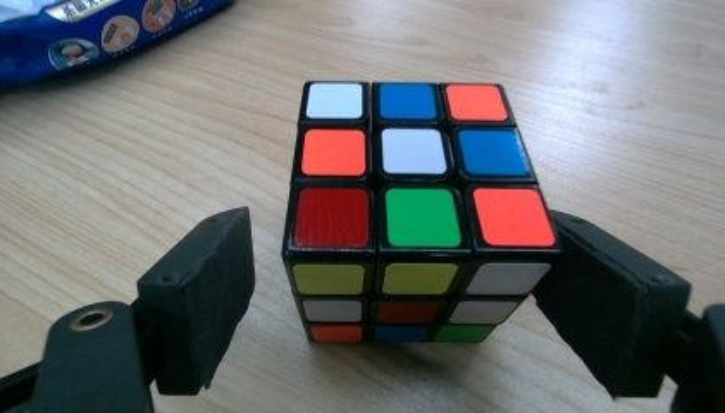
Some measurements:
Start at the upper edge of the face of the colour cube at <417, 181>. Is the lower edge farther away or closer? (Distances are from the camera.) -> closer
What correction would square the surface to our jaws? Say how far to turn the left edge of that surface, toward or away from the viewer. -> turn it away from the viewer by 1°
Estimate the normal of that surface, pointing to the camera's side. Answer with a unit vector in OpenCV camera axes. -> [0.03, -0.56, -0.83]
